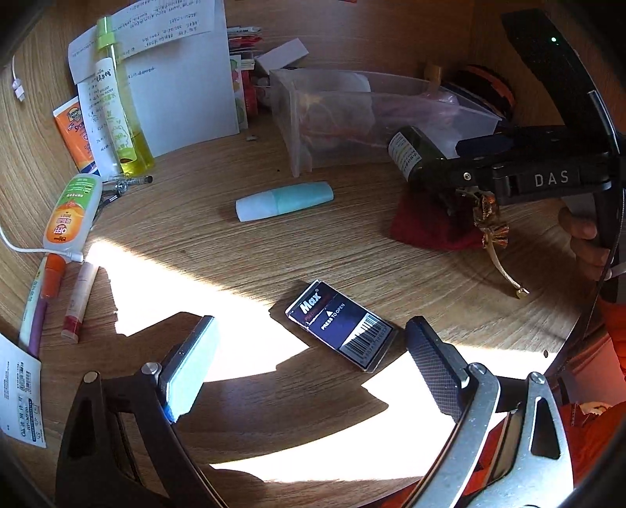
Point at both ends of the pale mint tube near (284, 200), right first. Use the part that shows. (332, 190) and (237, 212)
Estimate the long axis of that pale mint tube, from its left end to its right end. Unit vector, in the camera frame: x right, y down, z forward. x=0.91, y=-0.28, z=0.30
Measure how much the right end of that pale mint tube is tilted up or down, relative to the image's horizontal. 13° up
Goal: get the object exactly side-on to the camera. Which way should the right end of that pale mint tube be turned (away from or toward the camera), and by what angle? turn it 15° toward the camera
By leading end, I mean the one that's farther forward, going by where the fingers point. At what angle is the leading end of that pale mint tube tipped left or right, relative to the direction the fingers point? 68° right
